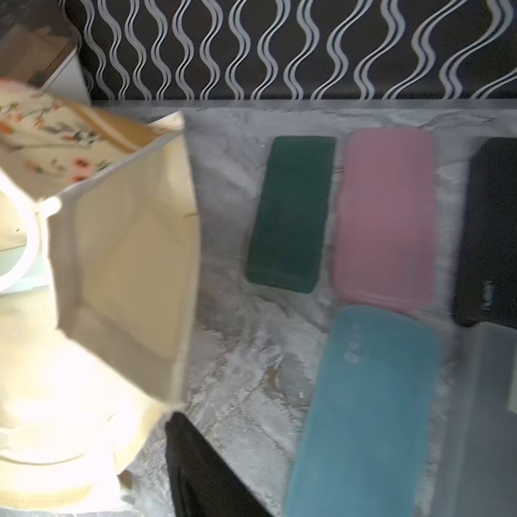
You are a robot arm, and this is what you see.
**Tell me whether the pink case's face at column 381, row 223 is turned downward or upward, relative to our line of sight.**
upward

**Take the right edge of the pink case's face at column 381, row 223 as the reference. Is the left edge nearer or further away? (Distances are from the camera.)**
nearer

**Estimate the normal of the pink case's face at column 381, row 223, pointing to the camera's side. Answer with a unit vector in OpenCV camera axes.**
(0.09, -0.48, -0.88)

